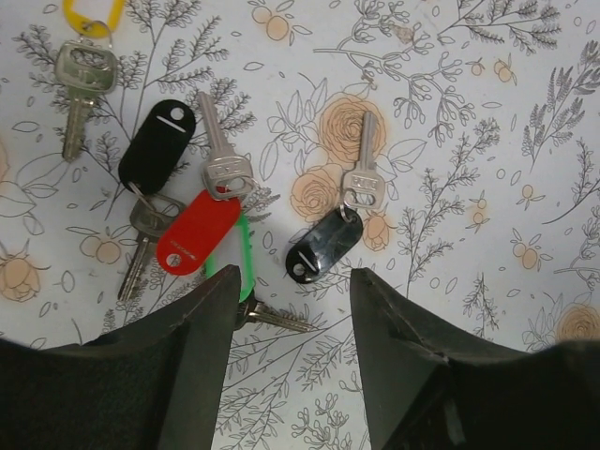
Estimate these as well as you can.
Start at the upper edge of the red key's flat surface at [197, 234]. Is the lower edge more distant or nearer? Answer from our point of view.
Nearer
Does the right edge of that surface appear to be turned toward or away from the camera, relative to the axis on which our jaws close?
Away from the camera
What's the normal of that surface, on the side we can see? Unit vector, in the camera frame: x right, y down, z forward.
[0.26, -0.19, -0.95]
